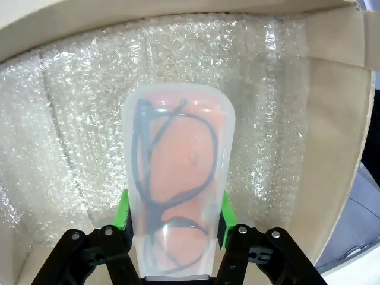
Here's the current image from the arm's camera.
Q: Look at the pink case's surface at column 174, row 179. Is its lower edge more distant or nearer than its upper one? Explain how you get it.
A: Normal (right, down, forward): x=0.05, y=0.21, z=-0.98
Result: More distant
